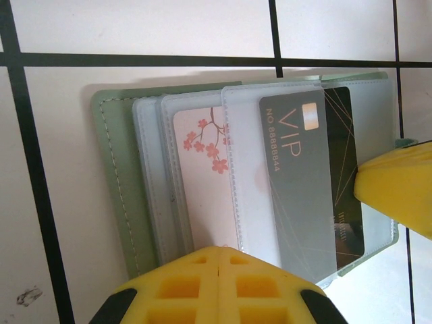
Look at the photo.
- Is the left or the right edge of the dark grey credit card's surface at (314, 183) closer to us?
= the left edge
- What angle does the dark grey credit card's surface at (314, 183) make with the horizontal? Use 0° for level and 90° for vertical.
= 2 deg
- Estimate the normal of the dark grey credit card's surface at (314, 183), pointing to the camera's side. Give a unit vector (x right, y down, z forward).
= [0.51, 0.02, -0.86]
